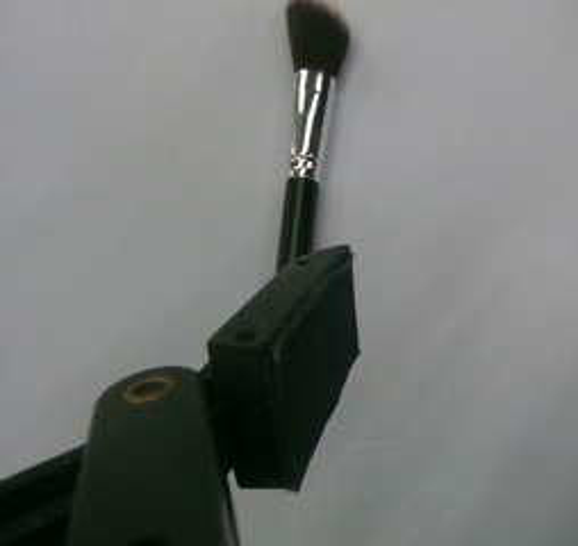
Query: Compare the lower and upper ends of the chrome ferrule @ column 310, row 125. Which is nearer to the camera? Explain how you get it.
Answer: Ends: lower column 304, row 178; upper column 317, row 70
Axis, upper to lower (right, down, forward): (-0.11, 0.98, -0.19)
Result: Lower
